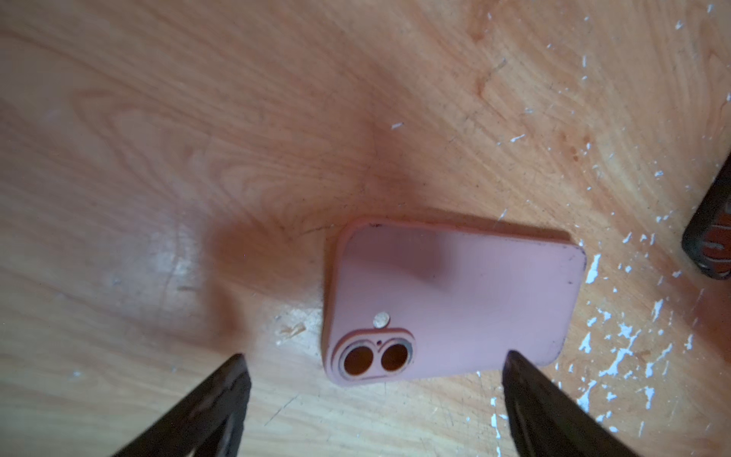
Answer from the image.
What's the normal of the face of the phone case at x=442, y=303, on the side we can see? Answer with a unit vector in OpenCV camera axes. x=0.28, y=0.23, z=-0.93
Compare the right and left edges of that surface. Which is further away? Right
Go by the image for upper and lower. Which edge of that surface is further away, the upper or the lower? Lower
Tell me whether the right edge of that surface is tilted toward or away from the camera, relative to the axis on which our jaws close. Away
